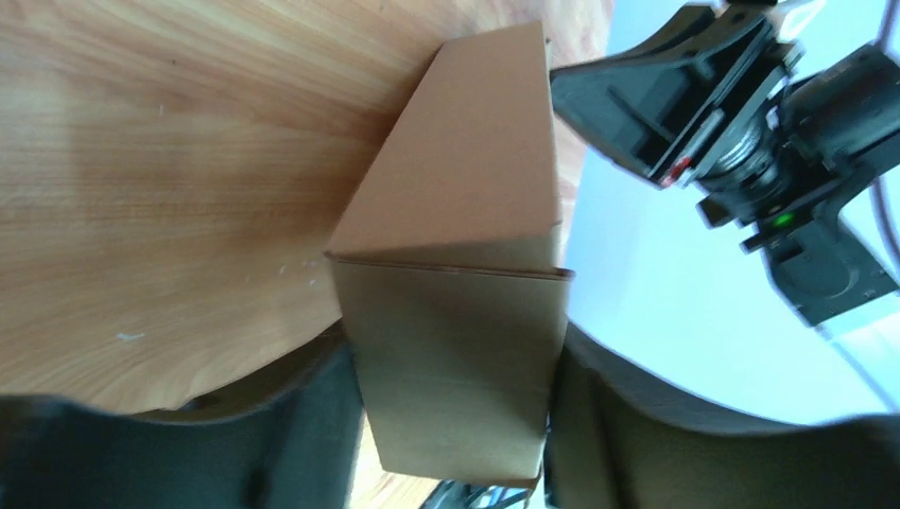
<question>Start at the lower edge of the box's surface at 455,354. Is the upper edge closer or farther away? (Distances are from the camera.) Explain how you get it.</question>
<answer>Normal (right, down, forward): x=-0.12, y=0.55, z=-0.83
Result: Closer.</answer>
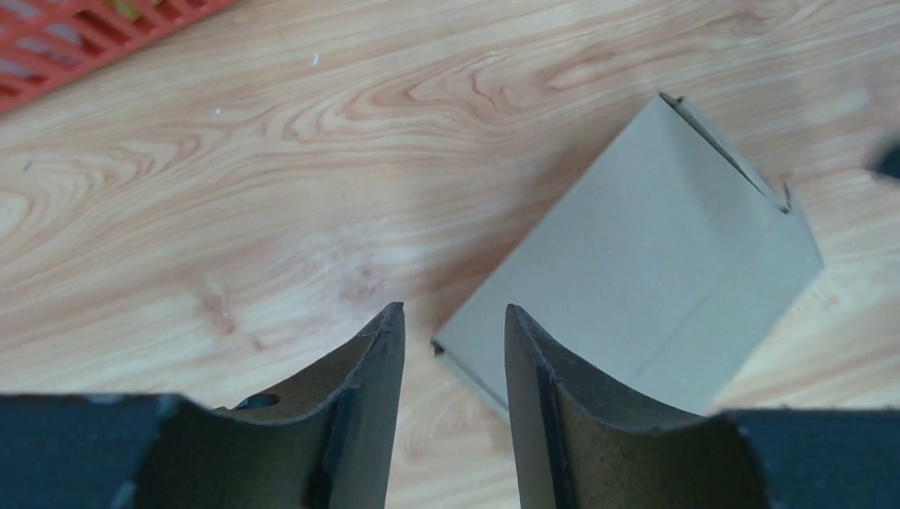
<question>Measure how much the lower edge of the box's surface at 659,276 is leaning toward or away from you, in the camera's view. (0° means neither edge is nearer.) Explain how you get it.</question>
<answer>Normal (right, down, forward): x=0.03, y=0.02, z=-1.00
Result: 4 degrees away.</answer>
